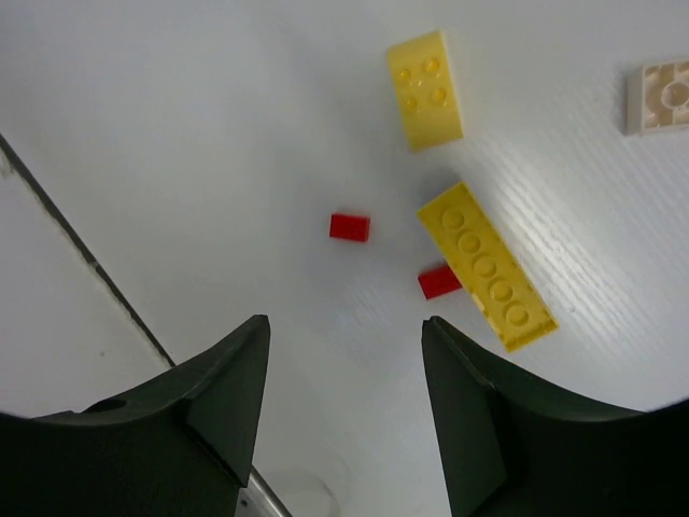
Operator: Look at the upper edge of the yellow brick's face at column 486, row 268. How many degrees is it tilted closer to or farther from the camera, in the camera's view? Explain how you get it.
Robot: Normal (right, down, forward): x=-0.28, y=0.12, z=-0.95
Result: 8° closer to the camera
